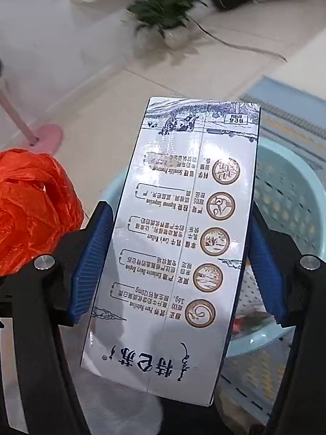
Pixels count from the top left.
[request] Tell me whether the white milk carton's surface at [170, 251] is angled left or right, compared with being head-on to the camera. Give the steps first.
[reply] Normal (right, down, forward): [-0.25, -0.19, -0.95]
Result: Left.
